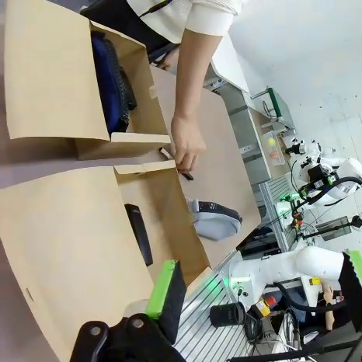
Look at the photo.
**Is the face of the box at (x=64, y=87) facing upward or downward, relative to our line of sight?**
Up

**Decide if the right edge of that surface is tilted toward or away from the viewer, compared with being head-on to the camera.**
Away

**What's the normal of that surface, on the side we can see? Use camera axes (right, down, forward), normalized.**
[0.85, -0.32, -0.42]

